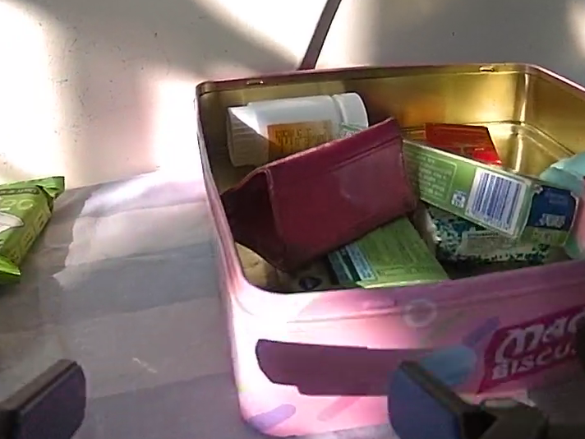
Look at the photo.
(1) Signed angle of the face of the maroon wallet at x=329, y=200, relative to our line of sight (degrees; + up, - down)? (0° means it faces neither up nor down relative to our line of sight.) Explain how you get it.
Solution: Normal (right, down, forward): [0.63, 0.09, -0.77]
Result: -6
